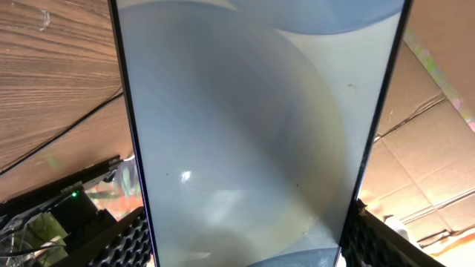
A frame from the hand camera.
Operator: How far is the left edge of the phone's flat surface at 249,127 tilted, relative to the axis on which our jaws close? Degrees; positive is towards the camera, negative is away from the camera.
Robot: 2
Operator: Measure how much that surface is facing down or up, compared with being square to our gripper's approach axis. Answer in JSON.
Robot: {"direction": "up", "degrees": 5}
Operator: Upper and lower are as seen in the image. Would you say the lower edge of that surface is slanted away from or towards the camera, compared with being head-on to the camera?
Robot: away
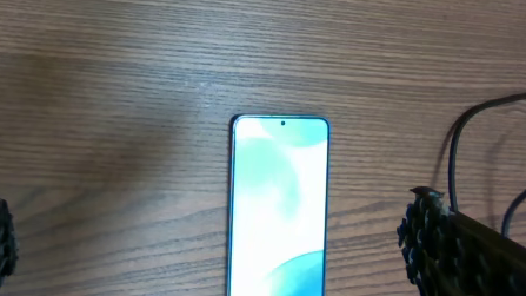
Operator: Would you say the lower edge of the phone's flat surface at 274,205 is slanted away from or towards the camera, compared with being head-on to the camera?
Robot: away
